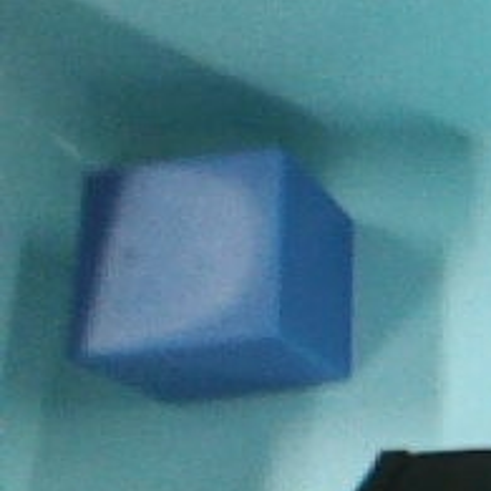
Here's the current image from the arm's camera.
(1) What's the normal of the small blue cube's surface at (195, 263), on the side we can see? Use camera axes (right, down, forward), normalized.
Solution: [-0.39, -0.35, -0.85]
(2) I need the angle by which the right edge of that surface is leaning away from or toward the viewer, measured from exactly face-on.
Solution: Toward by 26°
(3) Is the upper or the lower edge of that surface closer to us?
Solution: Lower
